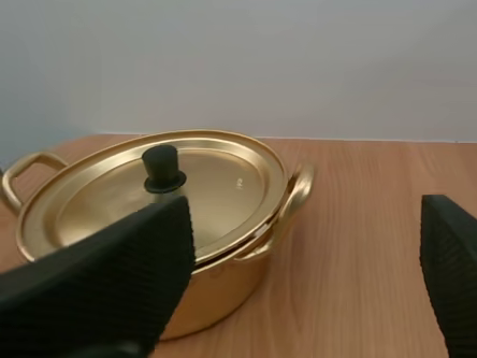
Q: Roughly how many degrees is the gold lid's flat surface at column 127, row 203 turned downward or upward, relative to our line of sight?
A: Up by 58 deg.
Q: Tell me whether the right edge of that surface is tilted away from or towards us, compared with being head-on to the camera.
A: Towards.
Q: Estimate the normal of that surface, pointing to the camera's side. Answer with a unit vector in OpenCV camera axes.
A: (-0.12, -0.85, -0.52)
